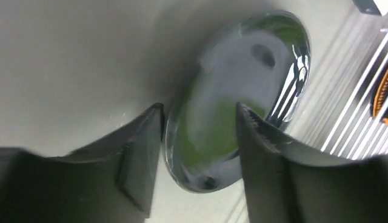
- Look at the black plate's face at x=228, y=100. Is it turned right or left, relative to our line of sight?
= right
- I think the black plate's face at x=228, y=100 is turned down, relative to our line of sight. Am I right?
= yes
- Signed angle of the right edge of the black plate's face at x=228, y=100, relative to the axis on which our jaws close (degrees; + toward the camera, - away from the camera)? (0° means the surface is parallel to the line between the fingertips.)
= -29
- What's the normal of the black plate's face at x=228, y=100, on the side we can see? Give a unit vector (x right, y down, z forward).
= (0.46, 0.37, -0.81)
